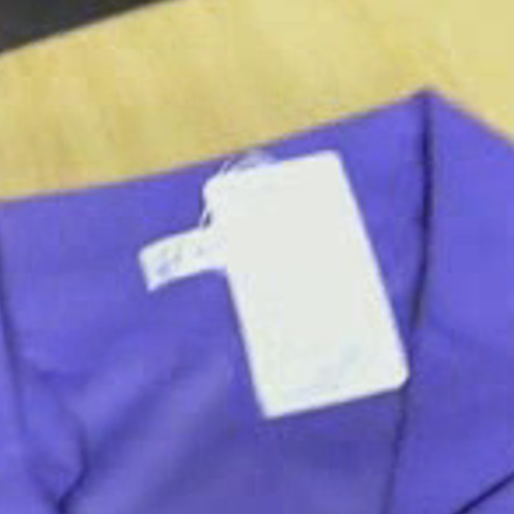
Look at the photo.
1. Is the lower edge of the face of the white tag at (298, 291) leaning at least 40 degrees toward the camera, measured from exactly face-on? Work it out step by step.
Normal (right, down, forward): x=-0.09, y=-0.49, z=-0.87
Result: No
